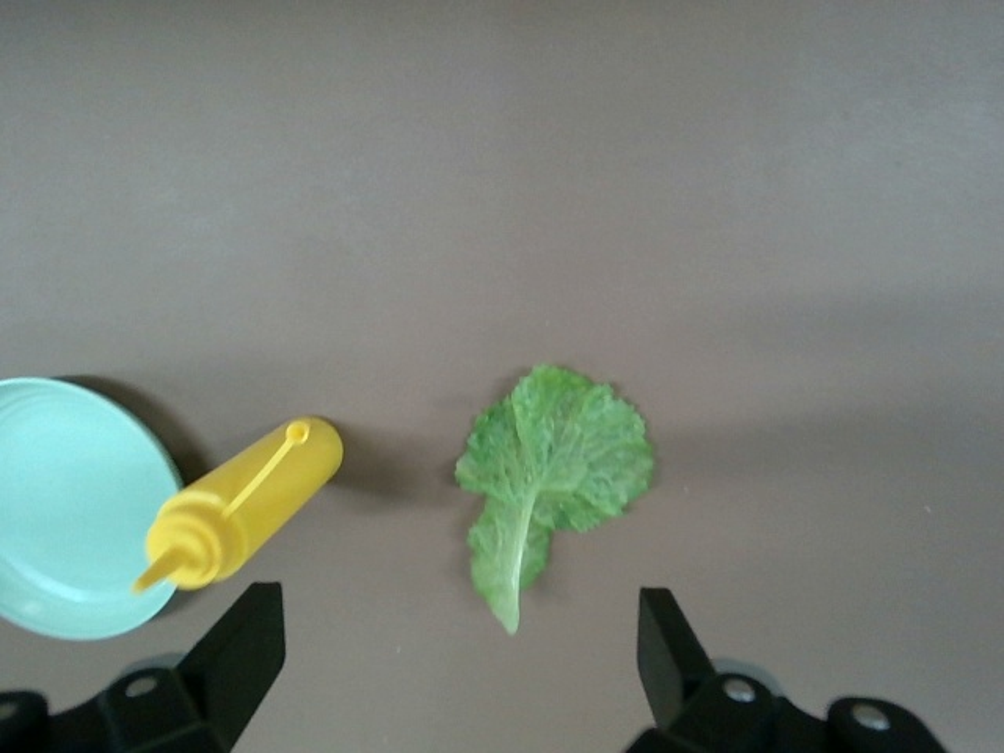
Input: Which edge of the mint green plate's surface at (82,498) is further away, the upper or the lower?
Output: The lower edge
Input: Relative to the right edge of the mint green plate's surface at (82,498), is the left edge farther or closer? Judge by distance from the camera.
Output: Farther
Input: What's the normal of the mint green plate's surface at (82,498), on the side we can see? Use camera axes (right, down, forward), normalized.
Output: [-0.09, 0.22, -0.97]
